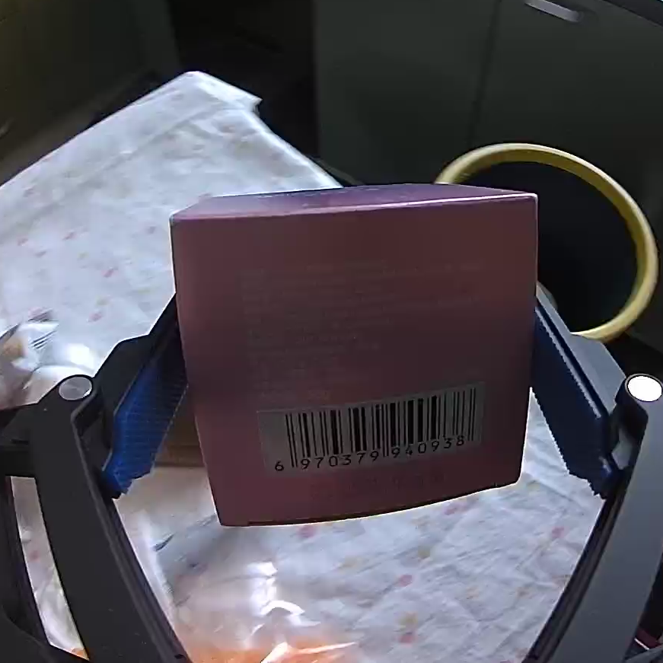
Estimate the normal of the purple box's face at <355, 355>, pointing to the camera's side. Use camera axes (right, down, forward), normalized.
(0.10, 0.33, -0.94)
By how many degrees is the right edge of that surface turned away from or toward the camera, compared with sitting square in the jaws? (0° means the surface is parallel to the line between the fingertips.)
Away from the camera by 7 deg
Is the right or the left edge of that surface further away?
The right edge
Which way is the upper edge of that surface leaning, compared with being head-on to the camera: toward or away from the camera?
Toward the camera
